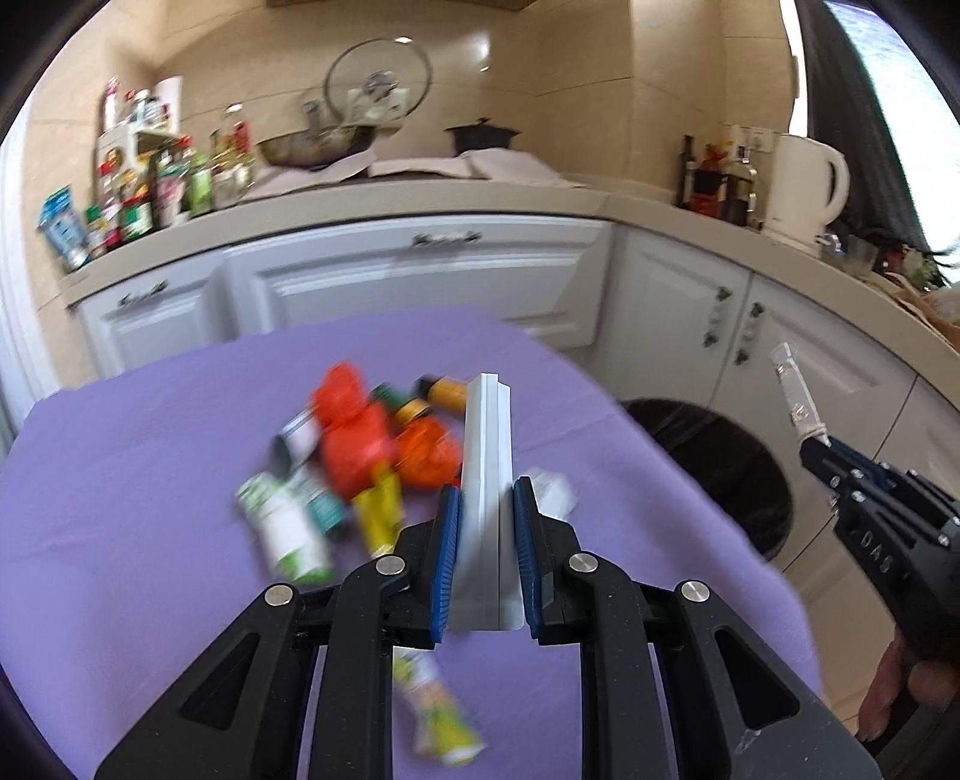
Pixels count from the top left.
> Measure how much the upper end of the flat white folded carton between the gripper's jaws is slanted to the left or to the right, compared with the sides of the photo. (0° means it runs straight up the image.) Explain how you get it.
Ends: upper column 487, row 373; lower column 487, row 632
Result: 0 degrees
